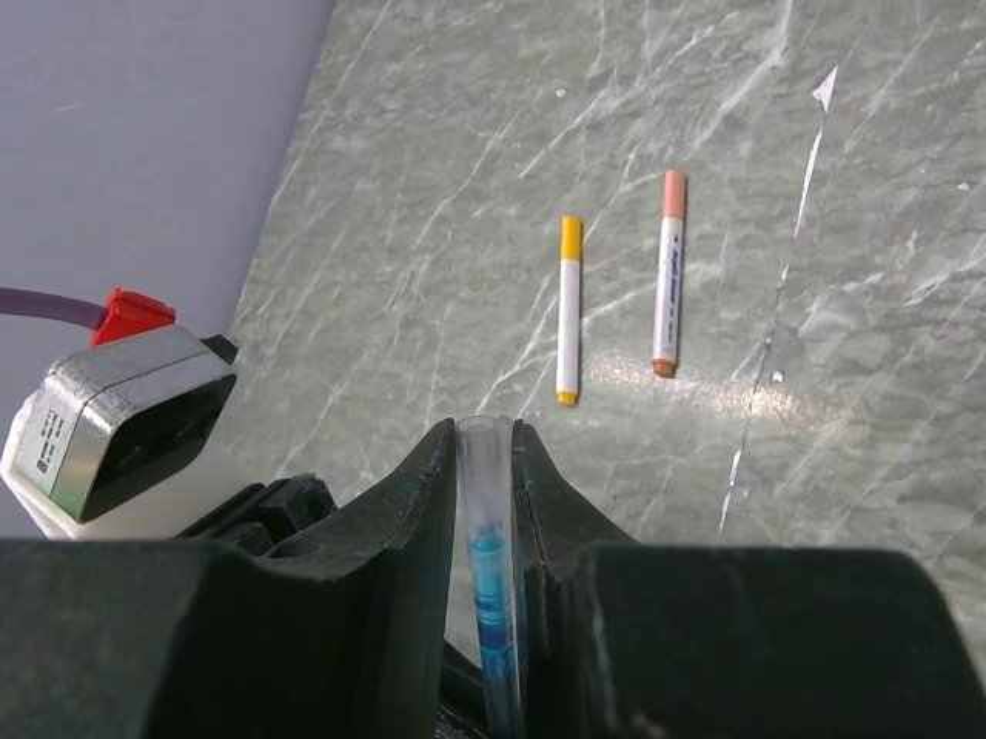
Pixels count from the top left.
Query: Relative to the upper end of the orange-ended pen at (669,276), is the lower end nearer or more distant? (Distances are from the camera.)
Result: nearer
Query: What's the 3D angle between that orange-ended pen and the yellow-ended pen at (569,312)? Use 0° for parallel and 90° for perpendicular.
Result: 4°
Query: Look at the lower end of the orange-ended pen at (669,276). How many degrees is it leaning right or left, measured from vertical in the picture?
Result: 3° left
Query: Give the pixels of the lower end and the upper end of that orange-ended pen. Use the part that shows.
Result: (663,376) and (675,171)
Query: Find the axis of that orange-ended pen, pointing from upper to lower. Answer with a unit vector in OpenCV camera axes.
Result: [-0.11, 0.98, -0.18]
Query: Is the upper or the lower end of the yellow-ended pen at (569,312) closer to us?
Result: lower
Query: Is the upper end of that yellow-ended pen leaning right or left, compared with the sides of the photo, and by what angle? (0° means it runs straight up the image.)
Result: 2° right
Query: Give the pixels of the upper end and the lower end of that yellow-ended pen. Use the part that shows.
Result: (572,216) and (566,405)
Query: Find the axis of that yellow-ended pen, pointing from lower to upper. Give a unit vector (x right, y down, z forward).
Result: [0.06, -0.97, 0.23]
